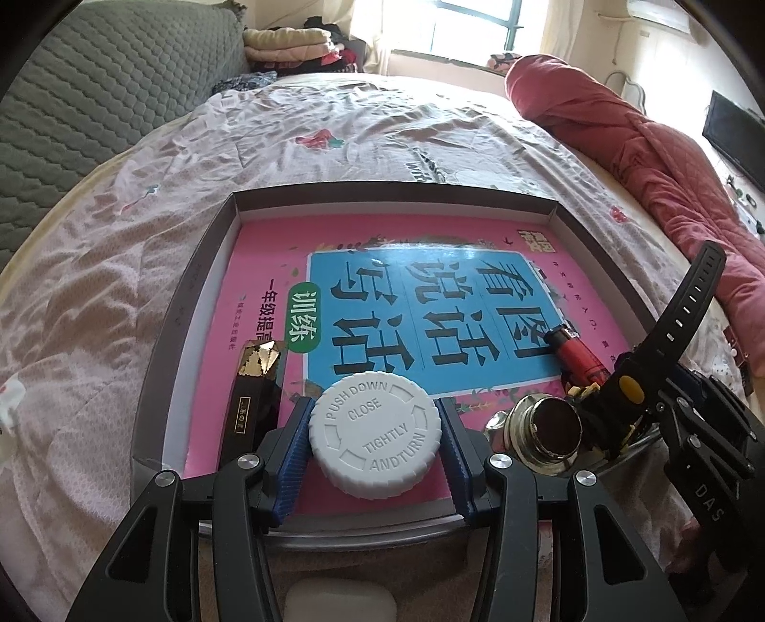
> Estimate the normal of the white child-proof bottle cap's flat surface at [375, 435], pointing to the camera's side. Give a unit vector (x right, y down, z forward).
x=0.10, y=-0.70, z=-0.71
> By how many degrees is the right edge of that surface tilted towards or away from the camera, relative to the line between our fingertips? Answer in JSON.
{"direction": "away", "degrees": 4}
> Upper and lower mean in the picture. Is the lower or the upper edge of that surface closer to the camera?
The lower edge.
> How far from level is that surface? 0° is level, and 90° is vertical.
5°.
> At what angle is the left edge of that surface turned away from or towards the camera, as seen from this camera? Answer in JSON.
{"direction": "towards", "degrees": 5}
